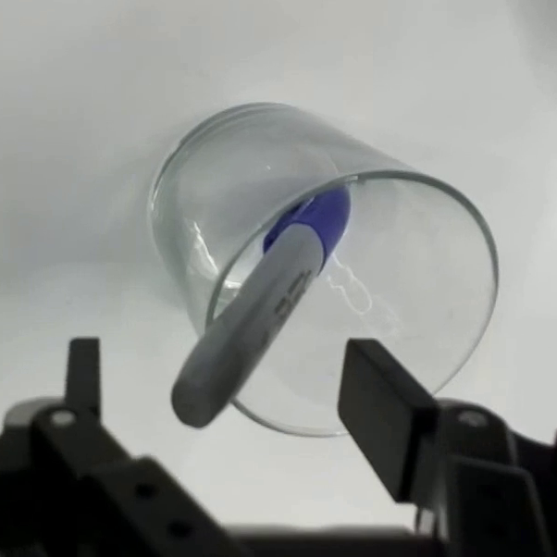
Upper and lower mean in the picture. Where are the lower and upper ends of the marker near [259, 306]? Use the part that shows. [183, 422] and [339, 183]
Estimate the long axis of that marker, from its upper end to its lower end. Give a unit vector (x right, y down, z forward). [-0.32, 0.52, -0.79]
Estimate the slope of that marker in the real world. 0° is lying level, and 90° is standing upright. 51°
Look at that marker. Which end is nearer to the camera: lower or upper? The lower end
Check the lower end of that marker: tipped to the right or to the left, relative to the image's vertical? To the left
